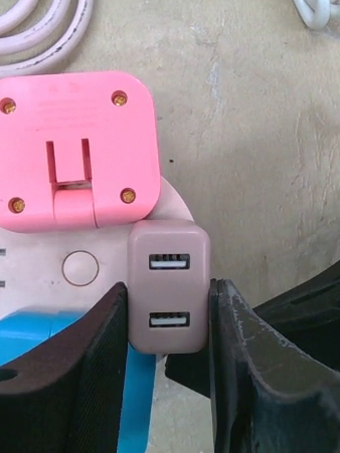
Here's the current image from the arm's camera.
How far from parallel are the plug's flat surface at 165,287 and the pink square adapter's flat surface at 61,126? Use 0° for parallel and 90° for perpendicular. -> 5 degrees
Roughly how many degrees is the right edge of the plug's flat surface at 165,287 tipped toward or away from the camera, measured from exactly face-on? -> 2 degrees toward the camera
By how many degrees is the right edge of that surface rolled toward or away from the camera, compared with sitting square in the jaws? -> 2 degrees away from the camera
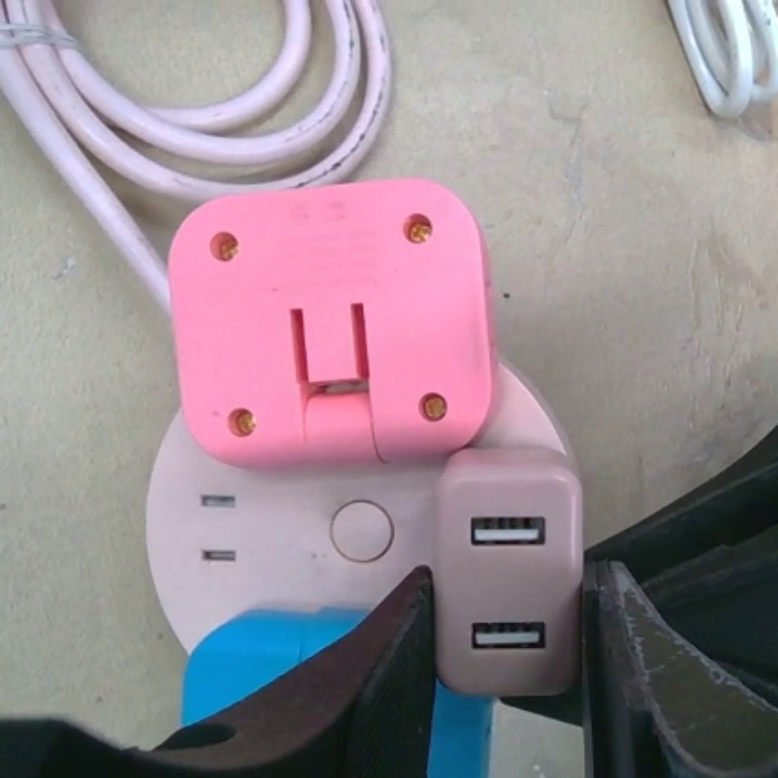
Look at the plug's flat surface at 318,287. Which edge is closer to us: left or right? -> the right edge
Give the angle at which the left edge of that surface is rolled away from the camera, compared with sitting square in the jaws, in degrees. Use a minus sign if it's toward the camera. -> 4
